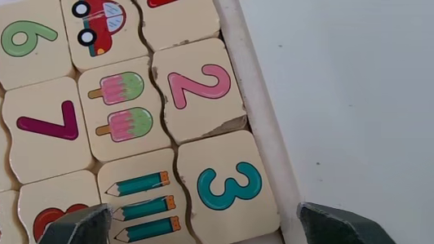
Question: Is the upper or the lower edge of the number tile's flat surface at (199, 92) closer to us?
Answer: the lower edge

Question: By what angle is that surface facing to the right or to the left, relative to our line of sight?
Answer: 4° to the right

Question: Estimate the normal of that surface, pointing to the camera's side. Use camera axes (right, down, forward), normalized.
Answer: (0.11, -0.36, -0.92)

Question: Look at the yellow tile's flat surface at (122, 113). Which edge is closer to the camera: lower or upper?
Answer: the lower edge

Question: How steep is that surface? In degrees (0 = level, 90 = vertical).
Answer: 0°

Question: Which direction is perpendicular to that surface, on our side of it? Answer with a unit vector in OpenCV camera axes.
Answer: (0.10, -0.36, -0.93)

